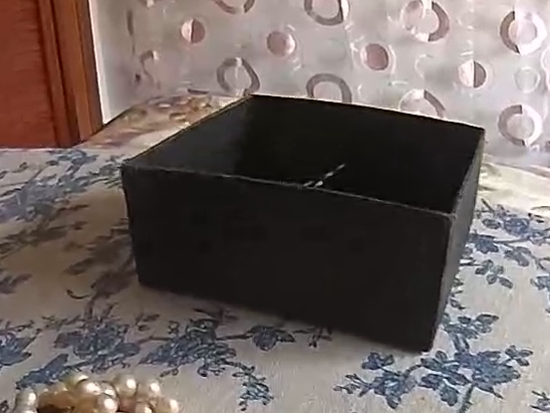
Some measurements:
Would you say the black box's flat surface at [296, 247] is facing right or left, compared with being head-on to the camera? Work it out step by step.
Normal (right, down, forward): (-0.38, 0.38, -0.84)
Result: left
